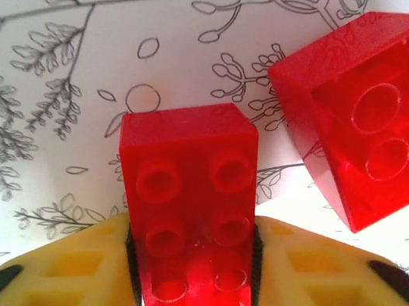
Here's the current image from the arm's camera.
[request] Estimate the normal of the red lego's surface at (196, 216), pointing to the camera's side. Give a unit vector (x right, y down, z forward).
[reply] [0.16, 0.45, -0.88]
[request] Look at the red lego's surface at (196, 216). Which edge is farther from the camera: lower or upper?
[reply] The lower edge.
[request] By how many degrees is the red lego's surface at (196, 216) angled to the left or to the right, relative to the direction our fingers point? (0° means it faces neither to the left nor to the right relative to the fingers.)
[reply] 7 deg to the right.
